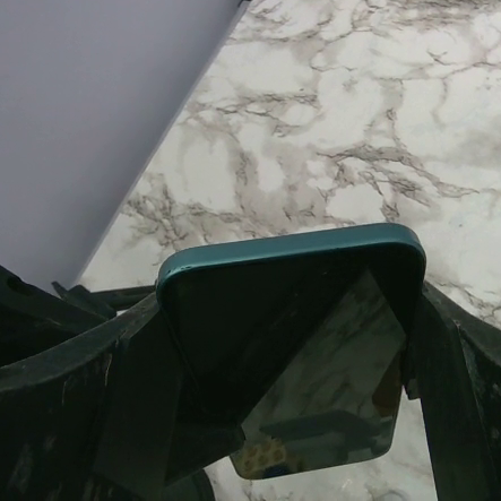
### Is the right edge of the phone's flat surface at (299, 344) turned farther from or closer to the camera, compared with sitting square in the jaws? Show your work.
Normal (right, down, forward): x=0.04, y=0.68, z=-0.73
Line between the fingertips: x=0.99, y=-0.01, z=-0.16
Result: farther

